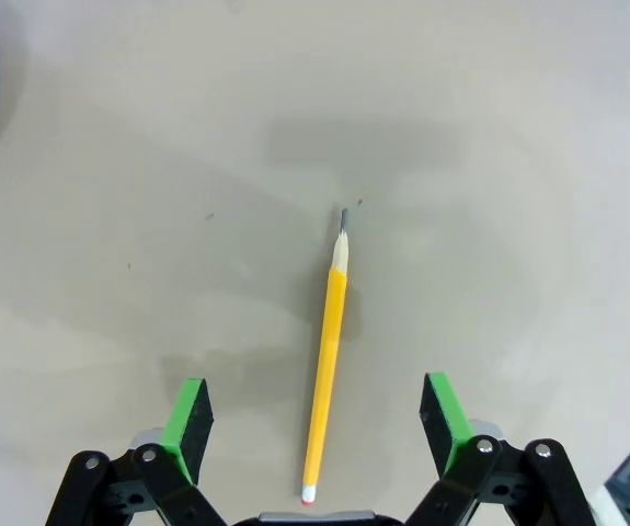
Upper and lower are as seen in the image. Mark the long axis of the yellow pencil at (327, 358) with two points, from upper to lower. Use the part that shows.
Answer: (346, 209) and (306, 505)
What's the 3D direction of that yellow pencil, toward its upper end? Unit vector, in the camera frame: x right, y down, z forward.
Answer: x=0.10, y=-0.96, z=-0.25
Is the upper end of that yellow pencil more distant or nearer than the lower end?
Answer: nearer
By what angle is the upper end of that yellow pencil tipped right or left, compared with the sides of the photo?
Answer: right by 8°
